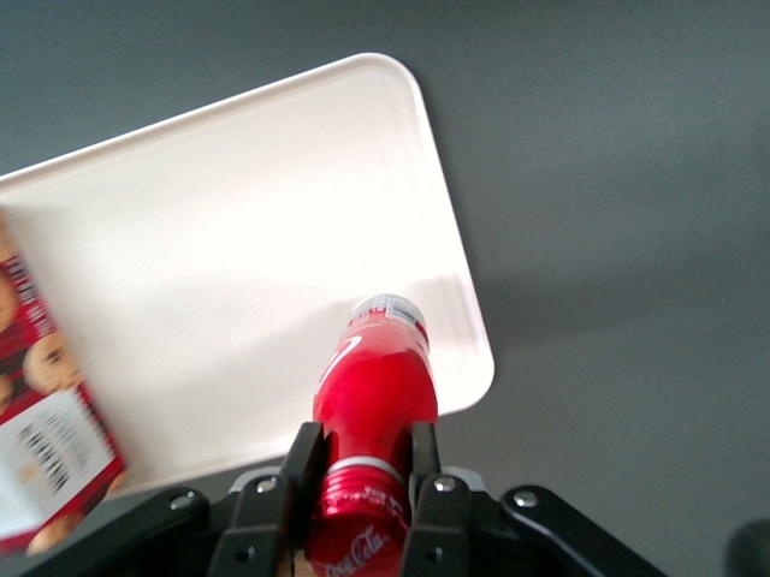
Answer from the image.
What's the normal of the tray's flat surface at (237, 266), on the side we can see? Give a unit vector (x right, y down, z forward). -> [-0.04, 0.23, -0.97]
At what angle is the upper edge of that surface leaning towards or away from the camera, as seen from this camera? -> Towards by 11 degrees
